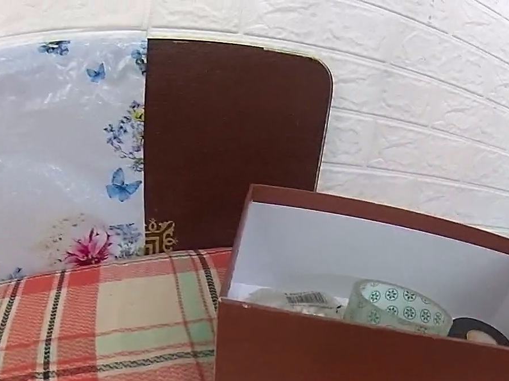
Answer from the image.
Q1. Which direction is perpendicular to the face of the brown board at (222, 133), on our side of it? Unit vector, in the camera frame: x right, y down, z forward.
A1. [0.34, 0.27, -0.90]

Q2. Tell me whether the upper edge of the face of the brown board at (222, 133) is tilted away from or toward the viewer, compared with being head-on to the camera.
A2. toward the viewer

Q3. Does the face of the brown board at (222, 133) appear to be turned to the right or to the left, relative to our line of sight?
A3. to the right

